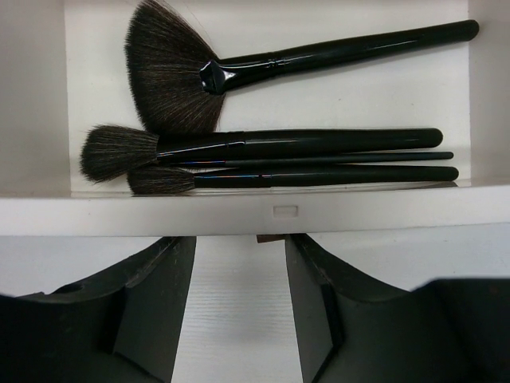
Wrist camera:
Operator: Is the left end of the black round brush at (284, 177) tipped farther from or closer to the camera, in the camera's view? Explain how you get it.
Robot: Ends: left (128, 183); right (457, 171)
Axis, right to left (right, down, forward): x=-1.00, y=0.04, z=-0.08
Result: Closer.
